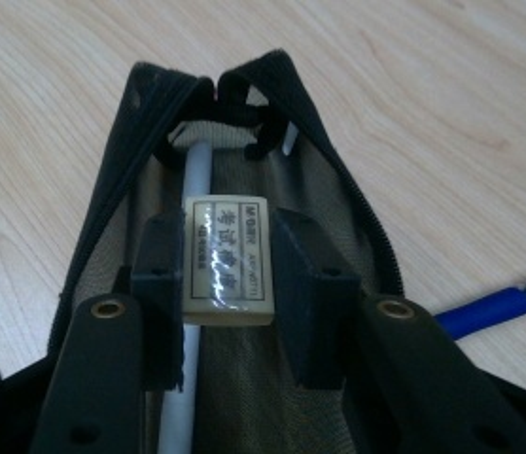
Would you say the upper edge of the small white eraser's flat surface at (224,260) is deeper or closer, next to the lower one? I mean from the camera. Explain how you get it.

Normal (right, down, forward): (0.14, -0.46, -0.88)
Result: Deeper

